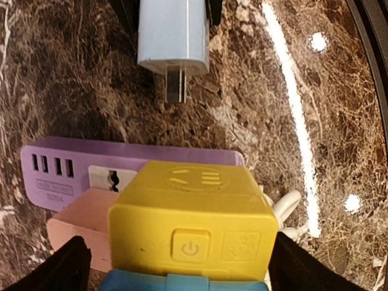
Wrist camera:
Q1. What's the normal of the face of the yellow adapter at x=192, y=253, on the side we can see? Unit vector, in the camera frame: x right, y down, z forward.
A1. (-0.03, 0.14, -0.99)

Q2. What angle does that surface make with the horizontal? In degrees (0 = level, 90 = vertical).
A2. 7°.

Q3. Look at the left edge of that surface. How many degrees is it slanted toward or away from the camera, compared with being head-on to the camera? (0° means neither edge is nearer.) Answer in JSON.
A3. {"direction": "away", "degrees": 3}

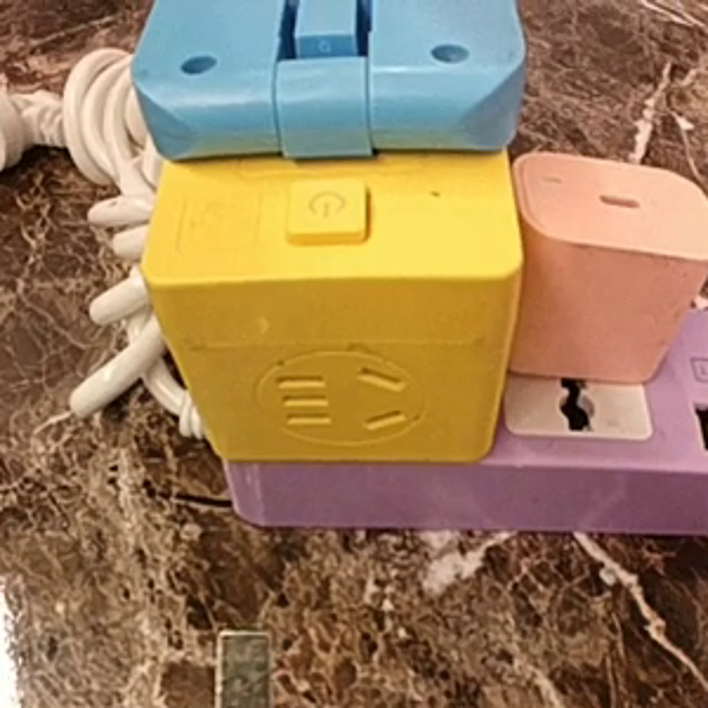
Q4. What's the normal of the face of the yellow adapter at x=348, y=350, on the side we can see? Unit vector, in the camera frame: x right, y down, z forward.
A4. (-0.02, 0.80, -0.60)

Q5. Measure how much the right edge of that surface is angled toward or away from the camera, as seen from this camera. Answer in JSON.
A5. {"direction": "toward", "degrees": 2}

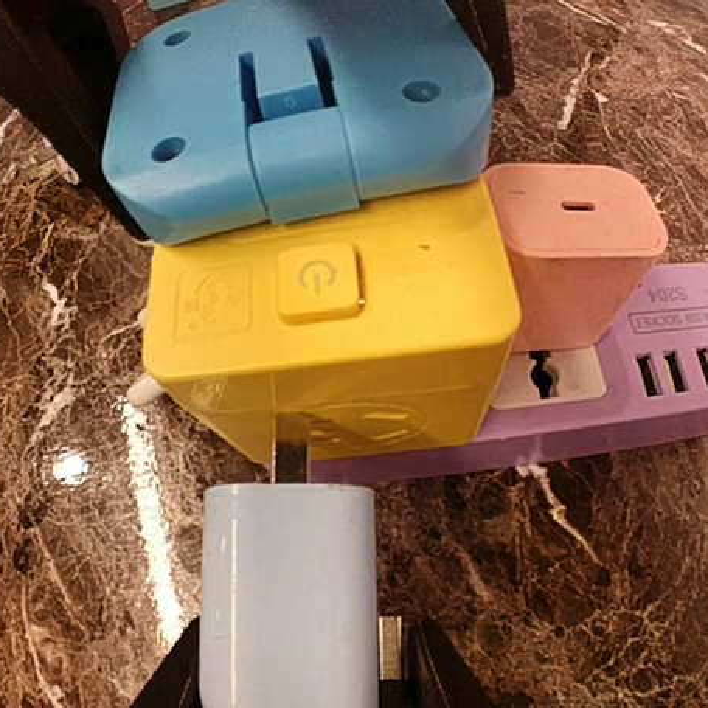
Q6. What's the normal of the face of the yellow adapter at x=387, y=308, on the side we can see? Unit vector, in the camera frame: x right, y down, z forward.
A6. (-0.10, -0.33, -0.94)

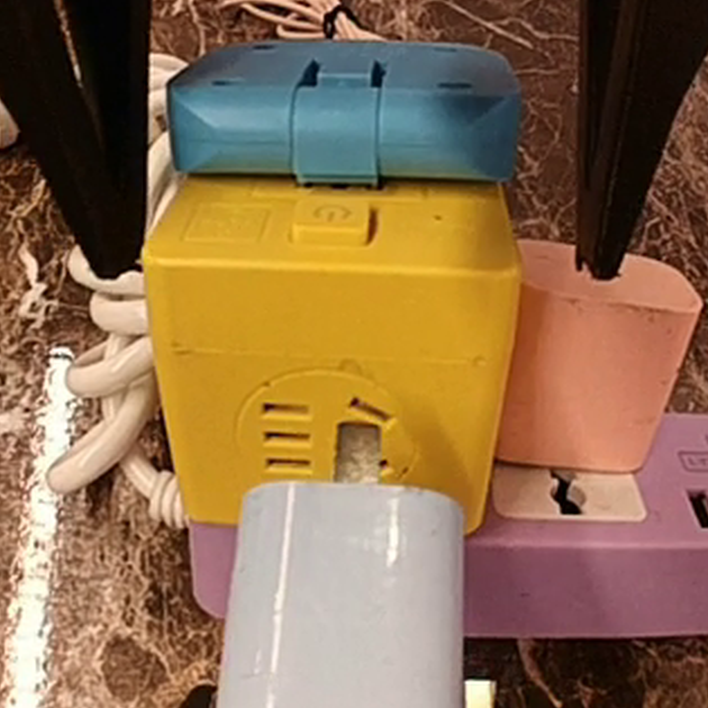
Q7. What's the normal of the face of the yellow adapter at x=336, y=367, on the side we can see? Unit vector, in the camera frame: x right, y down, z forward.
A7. (-0.04, 0.53, -0.85)

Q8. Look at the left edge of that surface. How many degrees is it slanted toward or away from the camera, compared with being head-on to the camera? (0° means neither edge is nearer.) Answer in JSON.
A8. {"direction": "away", "degrees": 4}

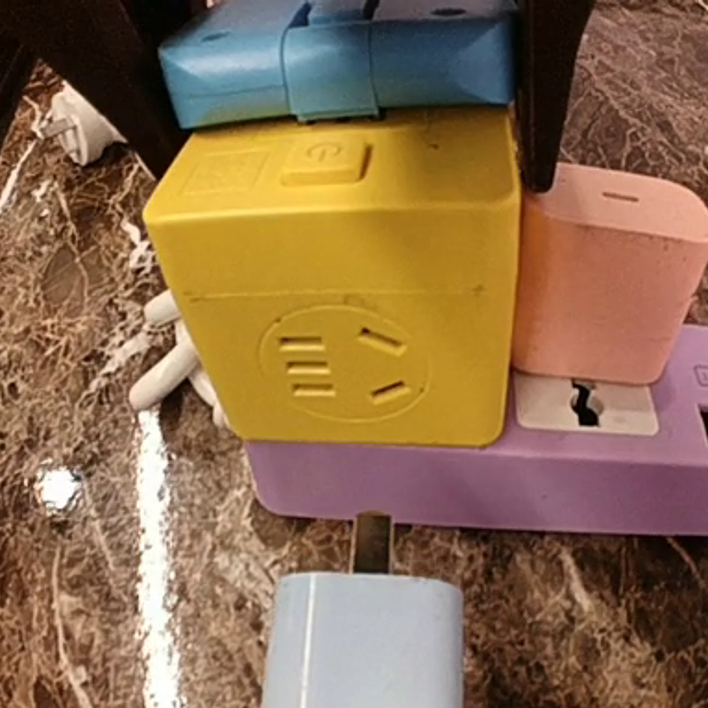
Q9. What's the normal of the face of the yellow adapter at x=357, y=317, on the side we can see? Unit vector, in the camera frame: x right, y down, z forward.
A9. (-0.08, 0.71, -0.70)

